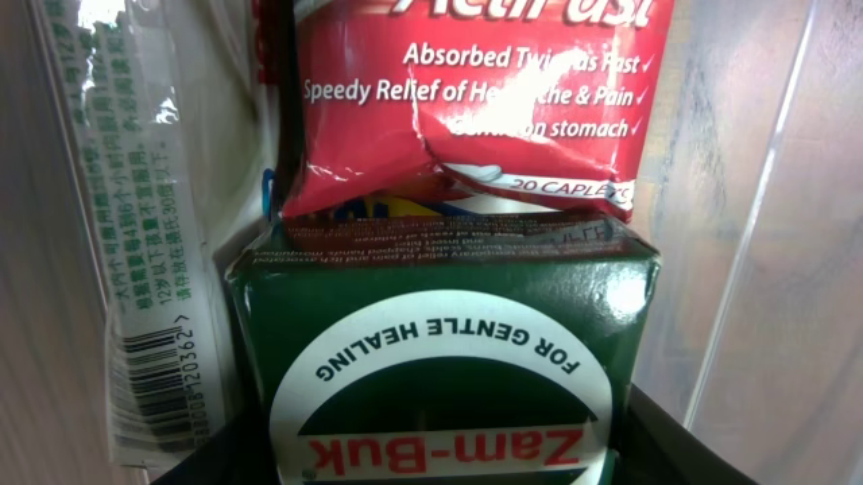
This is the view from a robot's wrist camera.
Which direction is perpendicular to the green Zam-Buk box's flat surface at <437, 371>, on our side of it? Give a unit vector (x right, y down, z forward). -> x=0.04, y=0.30, z=-0.95
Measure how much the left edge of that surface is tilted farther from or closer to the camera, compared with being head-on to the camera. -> 3° closer to the camera.
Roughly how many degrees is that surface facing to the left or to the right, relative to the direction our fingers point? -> 3° to the right.
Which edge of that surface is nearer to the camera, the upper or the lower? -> The upper edge.
